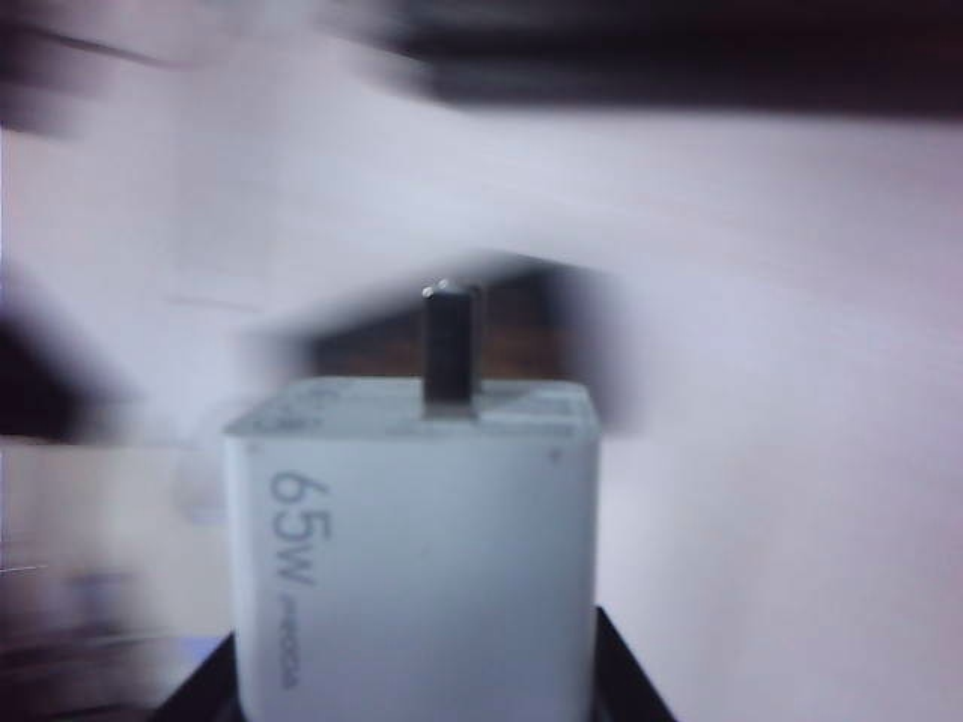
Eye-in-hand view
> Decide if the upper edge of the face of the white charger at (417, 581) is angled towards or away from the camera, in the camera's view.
Towards the camera
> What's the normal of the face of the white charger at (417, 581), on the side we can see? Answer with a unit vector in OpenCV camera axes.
(0.01, 0.15, -0.99)
